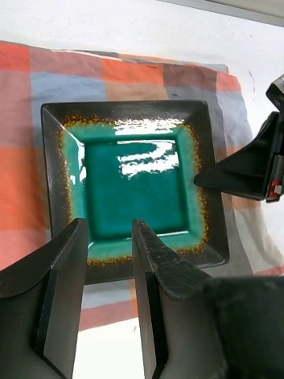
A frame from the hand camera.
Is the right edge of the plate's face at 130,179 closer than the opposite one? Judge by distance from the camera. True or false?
false
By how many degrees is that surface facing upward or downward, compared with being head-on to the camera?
up by 8°
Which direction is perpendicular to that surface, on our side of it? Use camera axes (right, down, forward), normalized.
x=0.26, y=-0.10, z=-0.96
